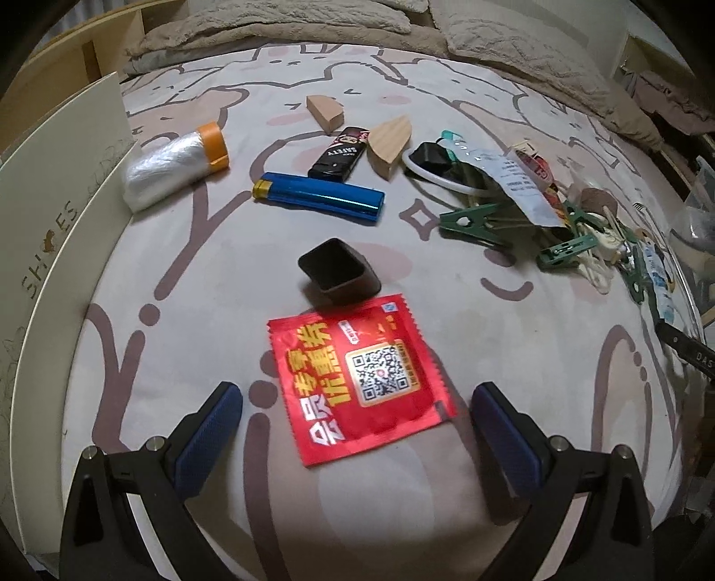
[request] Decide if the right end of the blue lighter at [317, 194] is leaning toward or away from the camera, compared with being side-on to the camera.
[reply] Toward the camera
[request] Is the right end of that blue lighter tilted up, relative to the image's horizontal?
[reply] No
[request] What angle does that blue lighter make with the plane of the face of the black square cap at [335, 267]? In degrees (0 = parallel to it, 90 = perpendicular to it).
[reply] 12°
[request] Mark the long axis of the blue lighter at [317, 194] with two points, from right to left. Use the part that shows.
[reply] [381, 208] and [253, 183]
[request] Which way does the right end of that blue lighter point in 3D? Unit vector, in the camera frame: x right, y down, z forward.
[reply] (0.96, 0.27, -0.07)
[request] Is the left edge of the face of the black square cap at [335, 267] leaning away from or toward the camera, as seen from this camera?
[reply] Away from the camera
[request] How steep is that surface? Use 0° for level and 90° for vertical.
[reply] 25°
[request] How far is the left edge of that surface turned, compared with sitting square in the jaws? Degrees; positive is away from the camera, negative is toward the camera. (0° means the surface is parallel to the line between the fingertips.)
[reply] 14
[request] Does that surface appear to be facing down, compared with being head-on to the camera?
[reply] No
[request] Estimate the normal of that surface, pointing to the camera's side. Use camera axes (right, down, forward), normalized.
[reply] (-0.22, -0.21, -0.95)
